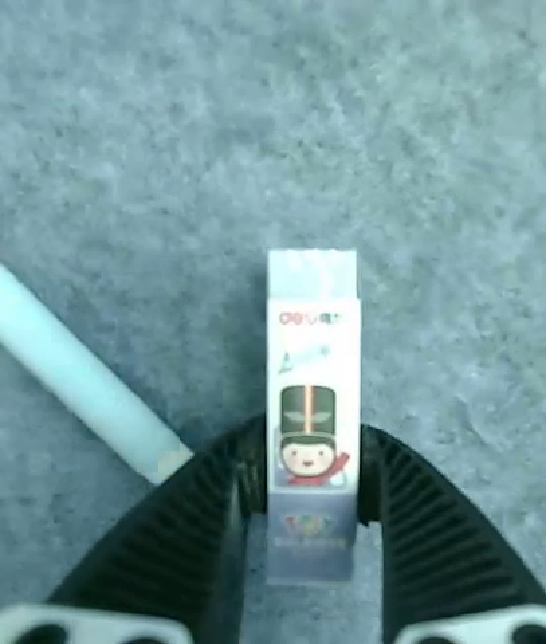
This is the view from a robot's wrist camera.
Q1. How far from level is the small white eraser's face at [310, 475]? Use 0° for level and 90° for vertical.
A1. 4°

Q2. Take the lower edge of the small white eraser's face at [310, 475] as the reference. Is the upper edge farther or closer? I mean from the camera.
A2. closer

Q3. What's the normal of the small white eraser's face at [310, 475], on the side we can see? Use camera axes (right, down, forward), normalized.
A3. x=-0.09, y=0.17, z=-0.98

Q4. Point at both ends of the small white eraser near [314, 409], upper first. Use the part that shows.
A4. [315, 249] and [313, 582]

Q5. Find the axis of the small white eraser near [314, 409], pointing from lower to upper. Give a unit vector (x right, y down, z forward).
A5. x=0.00, y=-0.99, z=-0.14

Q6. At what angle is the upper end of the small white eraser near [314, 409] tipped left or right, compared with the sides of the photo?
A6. 0°

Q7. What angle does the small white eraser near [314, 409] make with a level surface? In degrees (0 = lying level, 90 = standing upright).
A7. 5°

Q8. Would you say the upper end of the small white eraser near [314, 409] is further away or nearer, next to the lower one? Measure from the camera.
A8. nearer

